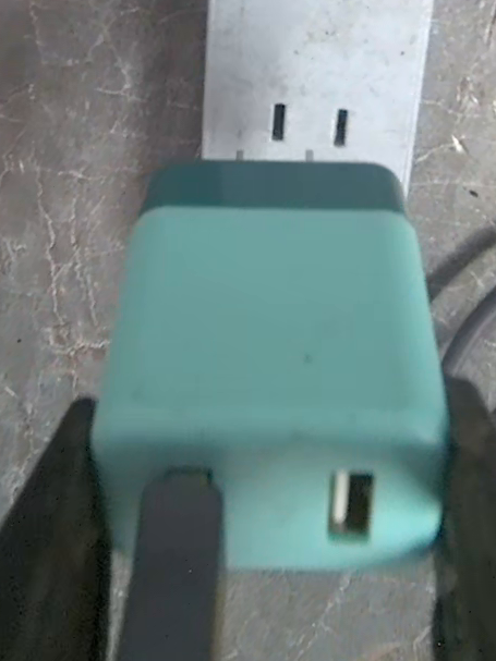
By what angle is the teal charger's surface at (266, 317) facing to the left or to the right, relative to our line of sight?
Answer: to the left by 1 degree
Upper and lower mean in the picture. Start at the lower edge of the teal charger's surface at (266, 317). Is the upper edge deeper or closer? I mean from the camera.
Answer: deeper
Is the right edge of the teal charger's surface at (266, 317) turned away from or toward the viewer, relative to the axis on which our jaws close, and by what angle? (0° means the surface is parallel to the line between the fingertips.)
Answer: 0 degrees
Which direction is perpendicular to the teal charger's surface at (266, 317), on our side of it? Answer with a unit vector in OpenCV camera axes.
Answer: (-0.02, -0.65, -0.76)
